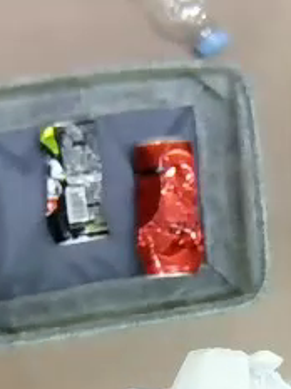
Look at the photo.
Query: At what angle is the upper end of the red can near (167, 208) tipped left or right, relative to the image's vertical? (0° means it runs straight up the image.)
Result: 6 deg left
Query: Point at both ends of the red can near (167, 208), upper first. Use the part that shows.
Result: (161, 139) and (174, 276)
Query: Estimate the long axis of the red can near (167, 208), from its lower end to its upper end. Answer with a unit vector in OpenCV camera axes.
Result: x=-0.11, y=-0.99, z=0.01
